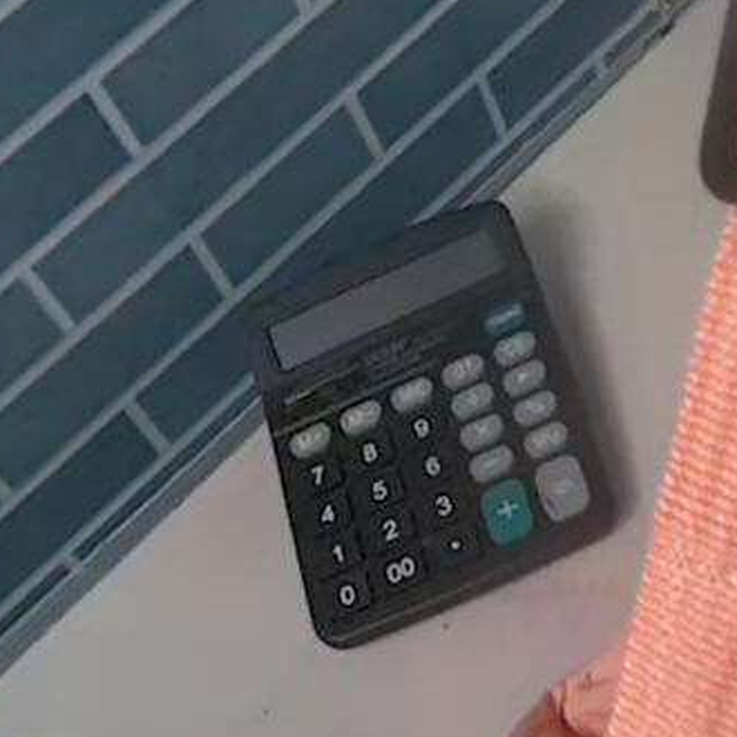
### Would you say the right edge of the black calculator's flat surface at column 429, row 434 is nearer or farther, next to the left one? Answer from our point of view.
nearer

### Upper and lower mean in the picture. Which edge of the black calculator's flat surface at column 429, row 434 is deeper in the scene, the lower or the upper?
the upper edge

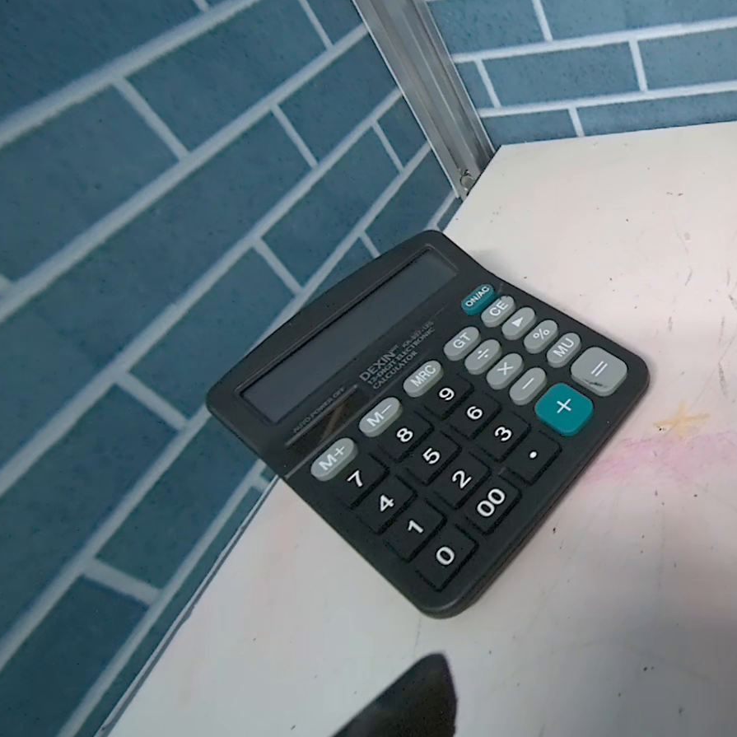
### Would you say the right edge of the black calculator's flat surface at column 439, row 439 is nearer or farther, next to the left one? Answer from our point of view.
nearer

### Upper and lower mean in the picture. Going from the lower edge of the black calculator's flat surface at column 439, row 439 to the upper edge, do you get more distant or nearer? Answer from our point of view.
more distant

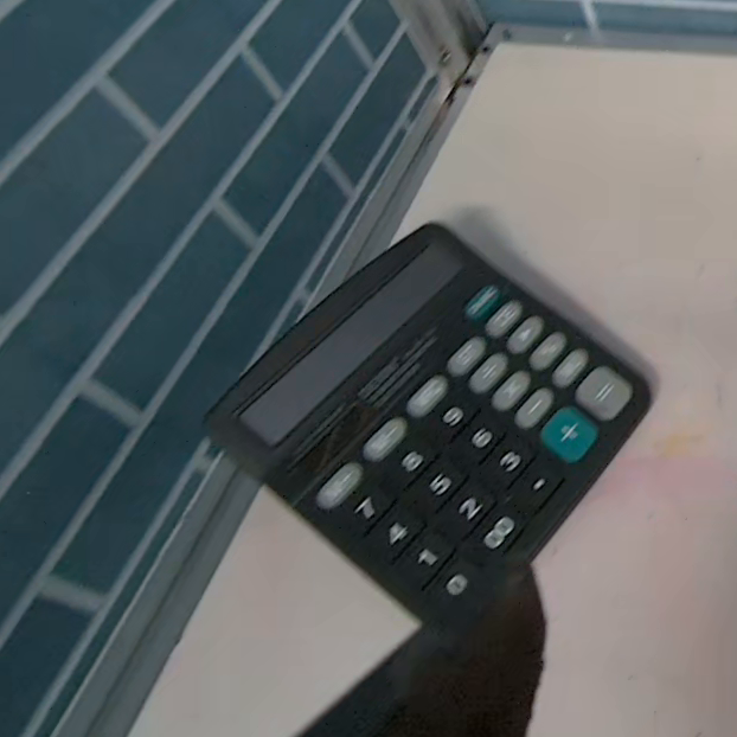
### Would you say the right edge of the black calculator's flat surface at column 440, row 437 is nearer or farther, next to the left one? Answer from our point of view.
nearer

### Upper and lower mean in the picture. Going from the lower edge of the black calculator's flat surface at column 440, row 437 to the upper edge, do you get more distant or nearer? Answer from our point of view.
more distant

